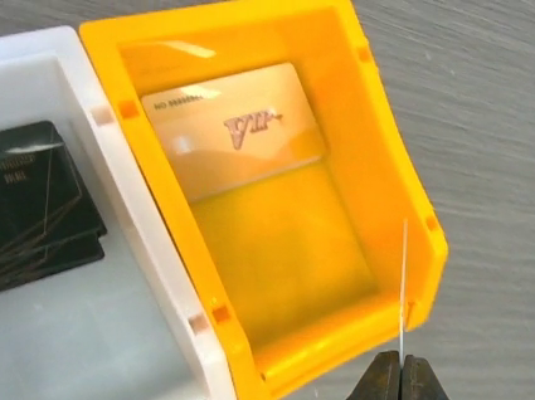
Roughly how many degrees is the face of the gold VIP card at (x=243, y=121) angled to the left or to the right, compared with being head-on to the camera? 14° to the right
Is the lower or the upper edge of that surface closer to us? the lower edge
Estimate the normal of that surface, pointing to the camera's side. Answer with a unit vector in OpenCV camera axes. (0.26, -0.15, -0.95)
